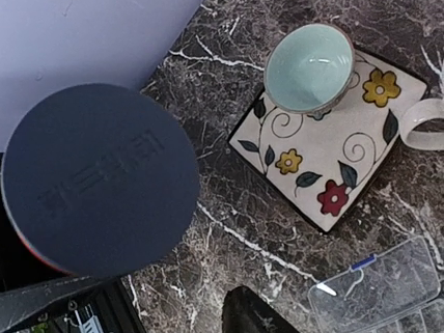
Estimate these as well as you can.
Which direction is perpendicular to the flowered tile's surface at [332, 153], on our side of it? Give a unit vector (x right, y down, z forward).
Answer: [-0.55, -0.35, -0.75]
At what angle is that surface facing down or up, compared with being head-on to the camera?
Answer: 23° up.
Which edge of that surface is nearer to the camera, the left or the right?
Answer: The right edge.
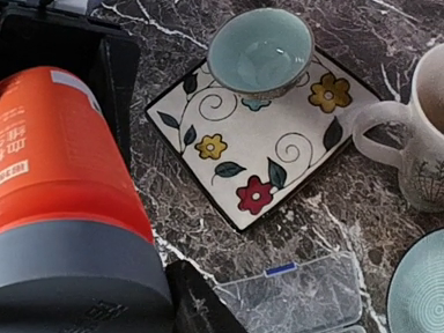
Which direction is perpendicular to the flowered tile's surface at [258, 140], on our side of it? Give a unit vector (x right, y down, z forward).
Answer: [-0.21, -0.46, -0.86]
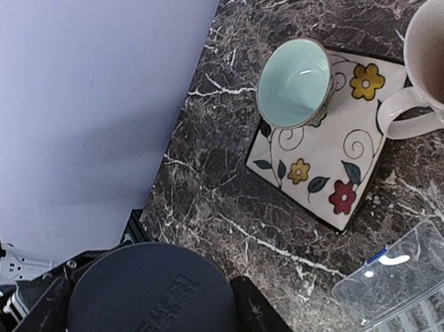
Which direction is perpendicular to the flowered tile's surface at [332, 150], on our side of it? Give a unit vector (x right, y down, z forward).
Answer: [-0.77, -0.21, -0.61]
